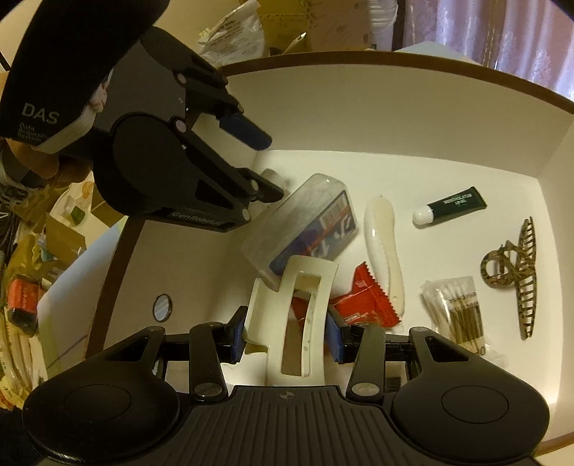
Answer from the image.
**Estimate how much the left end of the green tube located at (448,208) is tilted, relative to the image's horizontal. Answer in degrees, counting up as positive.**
-21

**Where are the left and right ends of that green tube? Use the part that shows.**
(412,222) and (483,195)

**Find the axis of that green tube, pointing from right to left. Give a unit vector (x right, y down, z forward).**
x=-0.95, y=0.33, z=0.00

